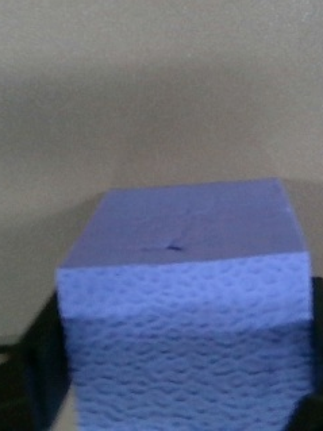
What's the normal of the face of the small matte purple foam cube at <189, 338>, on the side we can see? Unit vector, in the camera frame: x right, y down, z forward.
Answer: [-0.10, 0.24, -0.96]
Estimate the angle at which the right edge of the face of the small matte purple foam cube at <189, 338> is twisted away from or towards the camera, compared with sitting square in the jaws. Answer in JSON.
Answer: {"direction": "away", "degrees": 1}
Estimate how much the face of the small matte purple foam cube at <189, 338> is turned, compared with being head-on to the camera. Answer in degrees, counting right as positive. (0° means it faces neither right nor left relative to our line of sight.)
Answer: -3
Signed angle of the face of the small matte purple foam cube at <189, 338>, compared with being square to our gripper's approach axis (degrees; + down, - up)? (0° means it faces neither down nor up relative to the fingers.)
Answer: -4
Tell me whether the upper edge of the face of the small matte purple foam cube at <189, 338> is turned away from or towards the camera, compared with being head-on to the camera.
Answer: towards
